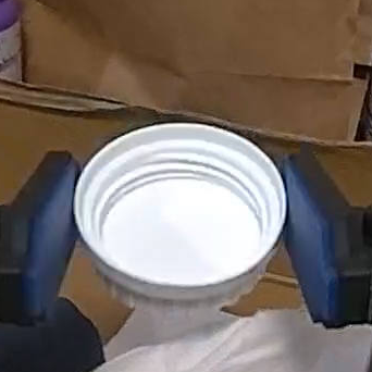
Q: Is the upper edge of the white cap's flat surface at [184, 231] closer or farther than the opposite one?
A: Farther.
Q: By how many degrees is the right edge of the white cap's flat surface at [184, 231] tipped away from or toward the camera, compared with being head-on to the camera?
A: Away from the camera by 1°.
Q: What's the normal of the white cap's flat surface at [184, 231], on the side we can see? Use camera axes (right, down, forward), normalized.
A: x=0.02, y=-0.58, z=-0.82
